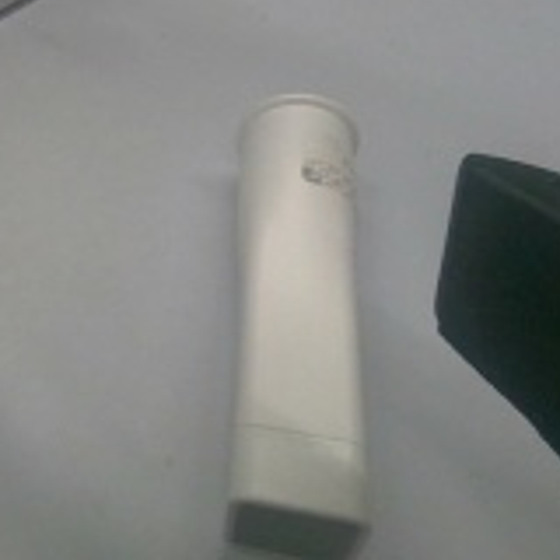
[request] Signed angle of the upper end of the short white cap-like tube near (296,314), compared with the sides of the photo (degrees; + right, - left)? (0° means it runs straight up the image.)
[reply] 0
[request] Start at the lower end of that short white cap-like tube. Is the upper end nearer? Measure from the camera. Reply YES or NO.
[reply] NO
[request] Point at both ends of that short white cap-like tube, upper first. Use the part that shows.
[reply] (296,96) and (296,558)
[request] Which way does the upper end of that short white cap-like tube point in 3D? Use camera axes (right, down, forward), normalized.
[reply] (0.03, -0.80, 0.60)
